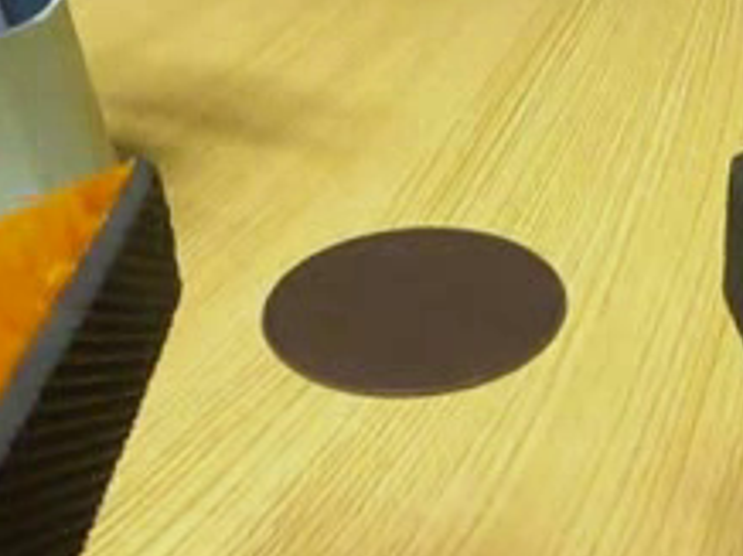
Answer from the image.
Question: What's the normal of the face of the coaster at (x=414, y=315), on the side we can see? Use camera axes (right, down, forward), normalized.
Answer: x=-0.15, y=-0.75, z=-0.65

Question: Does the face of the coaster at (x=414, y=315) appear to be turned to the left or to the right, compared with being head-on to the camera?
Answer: left

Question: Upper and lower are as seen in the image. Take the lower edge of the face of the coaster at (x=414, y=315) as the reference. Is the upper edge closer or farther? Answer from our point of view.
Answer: farther

